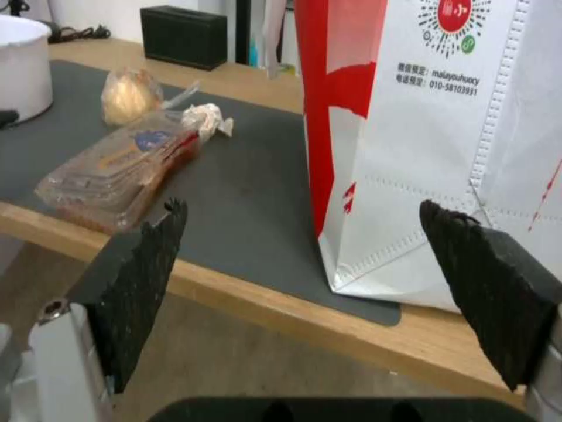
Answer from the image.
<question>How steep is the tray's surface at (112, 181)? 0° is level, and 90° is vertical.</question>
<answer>11°</answer>
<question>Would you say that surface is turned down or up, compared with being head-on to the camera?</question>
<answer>Up</answer>
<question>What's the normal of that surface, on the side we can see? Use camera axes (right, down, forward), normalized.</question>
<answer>(0.12, -0.71, -0.70)</answer>
